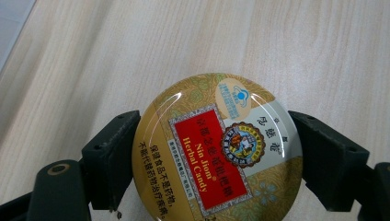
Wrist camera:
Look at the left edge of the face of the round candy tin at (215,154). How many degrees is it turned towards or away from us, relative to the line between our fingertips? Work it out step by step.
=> Normal (right, down, forward): [-0.03, -0.18, -0.98]
Line between the fingertips: [1.00, 0.00, 0.00]
Result: Away by 2°.
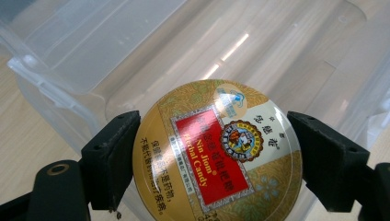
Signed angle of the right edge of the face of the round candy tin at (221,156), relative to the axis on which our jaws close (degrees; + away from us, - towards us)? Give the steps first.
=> Normal (right, down, forward): [-0.02, -0.35, -0.94]
Line between the fingertips: [1.00, 0.00, 0.00]
Result: -1
